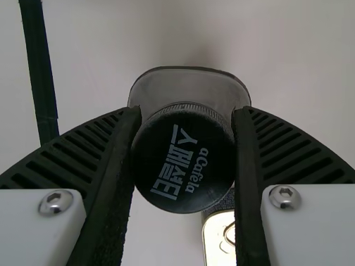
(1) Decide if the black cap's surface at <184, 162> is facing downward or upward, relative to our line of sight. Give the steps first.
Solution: Normal (right, down, forward): [-0.10, 0.26, -0.96]
Result: Down
